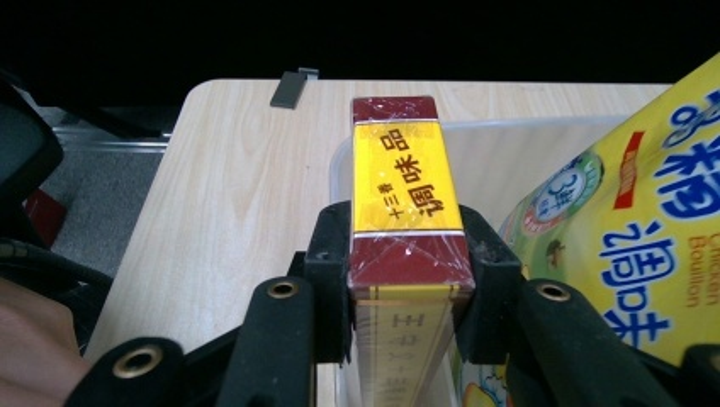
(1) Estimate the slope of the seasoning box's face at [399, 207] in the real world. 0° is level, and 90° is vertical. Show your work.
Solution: Normal (right, down, forward): x=0.01, y=-0.57, z=-0.82
Up: x=0.01, y=-0.57, z=-0.82
Result: 0°
